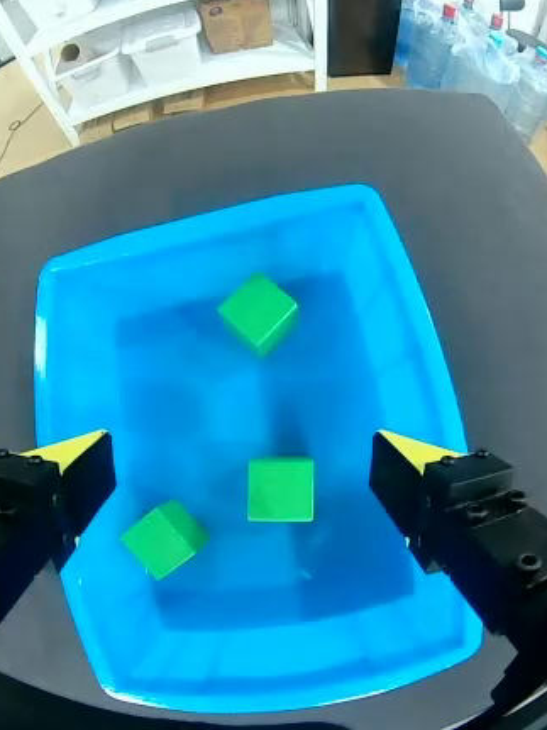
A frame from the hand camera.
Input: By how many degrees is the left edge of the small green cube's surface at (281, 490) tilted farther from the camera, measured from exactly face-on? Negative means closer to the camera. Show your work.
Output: Normal (right, down, forward): (-0.04, -0.21, -0.98)
Result: 1
